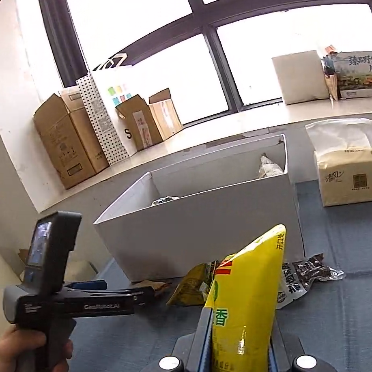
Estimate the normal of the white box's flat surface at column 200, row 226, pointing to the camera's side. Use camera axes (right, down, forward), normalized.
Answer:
(-0.31, 0.41, -0.86)
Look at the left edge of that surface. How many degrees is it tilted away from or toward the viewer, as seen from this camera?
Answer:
away by 18°
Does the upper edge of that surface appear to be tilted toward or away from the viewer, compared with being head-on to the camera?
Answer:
toward
